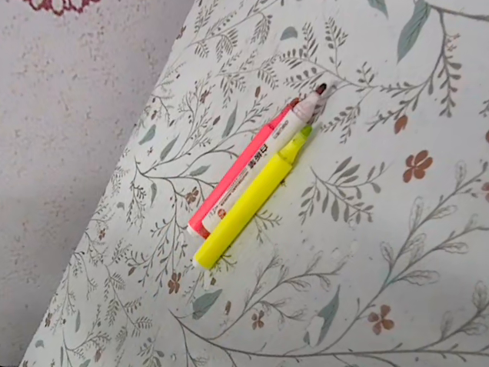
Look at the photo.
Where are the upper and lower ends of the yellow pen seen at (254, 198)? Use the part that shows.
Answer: (311, 127) and (199, 266)
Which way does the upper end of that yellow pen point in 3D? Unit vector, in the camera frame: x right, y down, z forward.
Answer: x=0.63, y=-0.76, z=-0.17
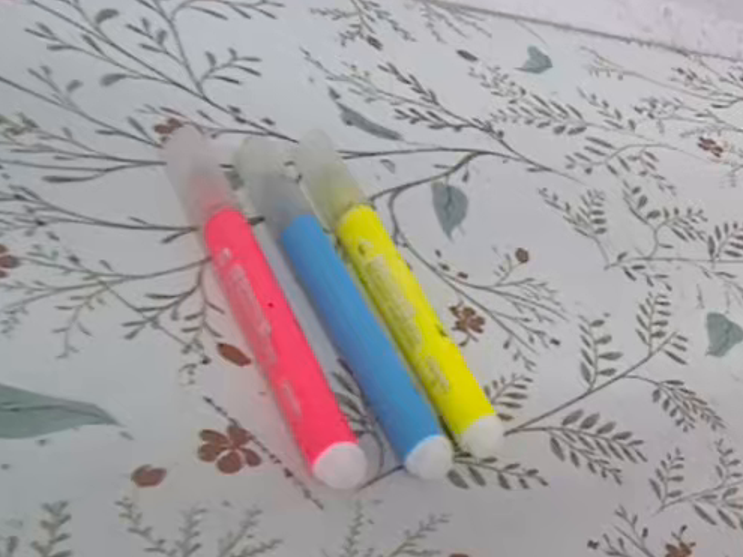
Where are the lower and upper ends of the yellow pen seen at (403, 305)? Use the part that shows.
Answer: (491, 453) and (301, 135)
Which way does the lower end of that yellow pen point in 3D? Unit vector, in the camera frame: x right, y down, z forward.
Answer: x=0.36, y=0.63, z=-0.69
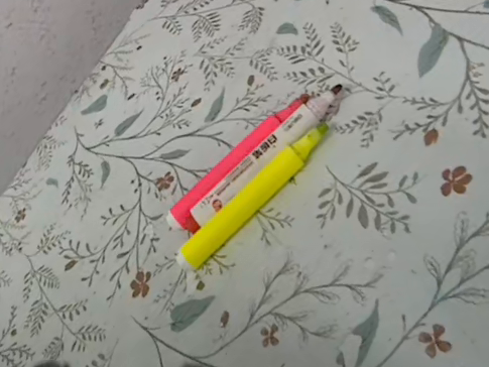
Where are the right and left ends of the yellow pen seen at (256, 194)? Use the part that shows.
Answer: (328, 126) and (184, 262)
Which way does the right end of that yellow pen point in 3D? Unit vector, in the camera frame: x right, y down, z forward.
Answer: x=0.75, y=-0.66, z=-0.02
